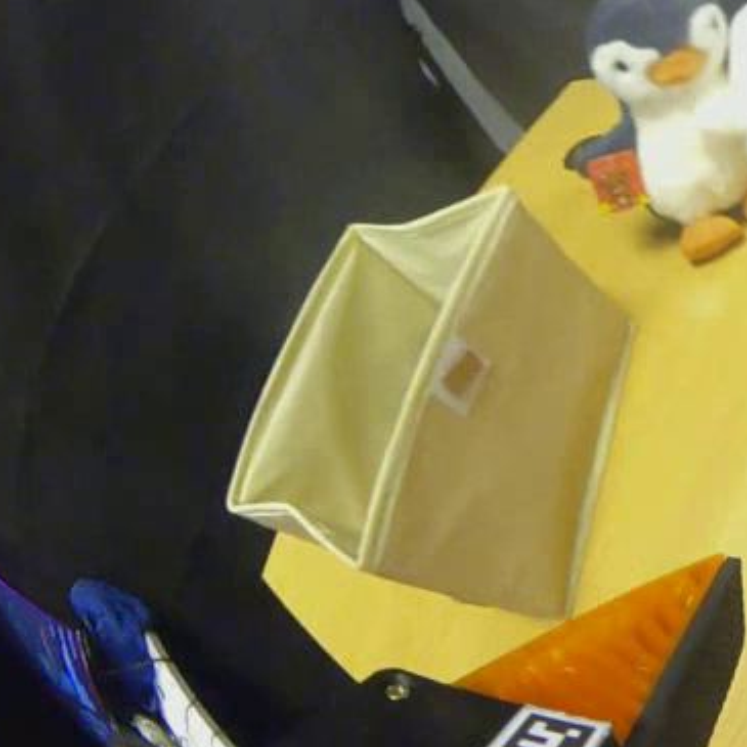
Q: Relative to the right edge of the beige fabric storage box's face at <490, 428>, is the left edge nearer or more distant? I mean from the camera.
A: Nearer.
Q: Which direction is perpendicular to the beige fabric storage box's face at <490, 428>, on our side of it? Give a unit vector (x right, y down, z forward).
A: x=0.56, y=0.00, z=-0.83
